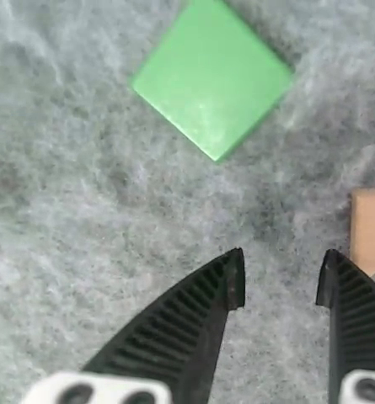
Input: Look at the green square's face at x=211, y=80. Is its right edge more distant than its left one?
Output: Nope
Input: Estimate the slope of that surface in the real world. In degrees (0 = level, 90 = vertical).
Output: 6°
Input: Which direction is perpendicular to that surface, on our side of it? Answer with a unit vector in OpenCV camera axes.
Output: (-0.26, 0.36, -0.89)
